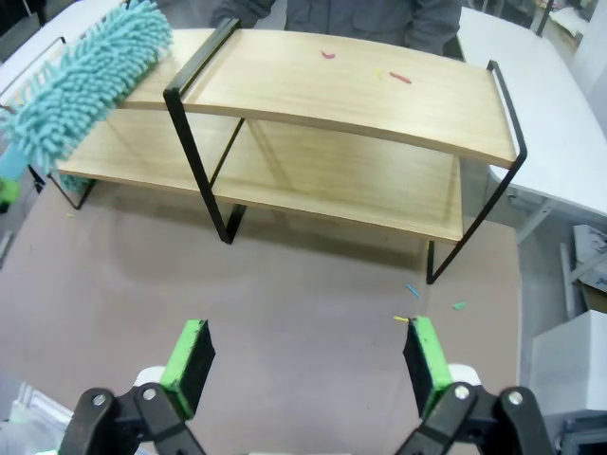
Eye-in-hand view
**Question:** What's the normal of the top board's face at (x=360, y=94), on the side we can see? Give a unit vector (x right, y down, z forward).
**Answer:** x=0.00, y=-0.50, z=-0.86

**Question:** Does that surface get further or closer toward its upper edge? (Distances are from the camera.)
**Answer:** further

